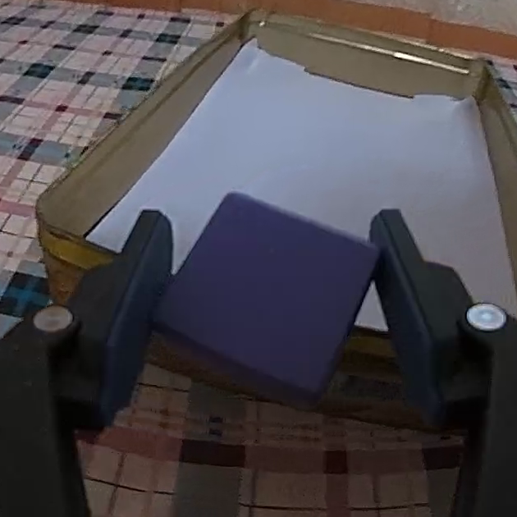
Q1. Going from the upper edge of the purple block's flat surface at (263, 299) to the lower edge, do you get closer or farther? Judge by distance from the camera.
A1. closer

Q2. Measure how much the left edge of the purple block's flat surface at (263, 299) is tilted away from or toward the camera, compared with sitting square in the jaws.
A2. away by 3 degrees

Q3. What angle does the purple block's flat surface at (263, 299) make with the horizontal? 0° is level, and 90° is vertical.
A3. 23 degrees

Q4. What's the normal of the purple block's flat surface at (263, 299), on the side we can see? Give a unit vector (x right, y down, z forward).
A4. (-0.06, -0.42, -0.91)

